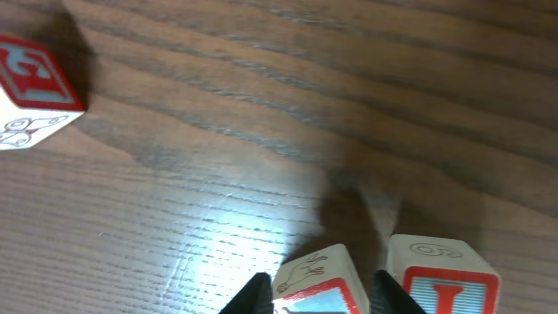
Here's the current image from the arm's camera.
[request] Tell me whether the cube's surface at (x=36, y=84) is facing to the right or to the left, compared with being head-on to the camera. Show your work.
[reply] Normal (right, down, forward): (0.87, -0.46, -0.17)
Result: right
